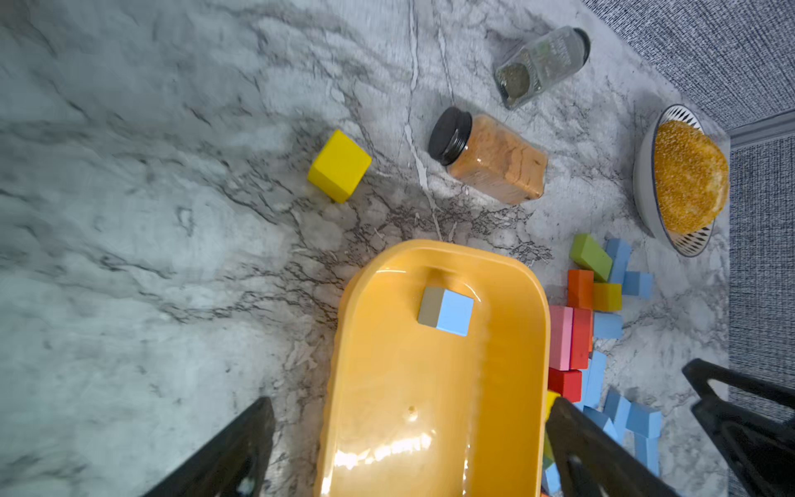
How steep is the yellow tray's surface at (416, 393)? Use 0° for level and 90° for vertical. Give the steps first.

Normal (right, down, forward): [0.41, -0.02, -0.91]
Up: [0.42, -0.04, -0.91]
Result: 1 deg.

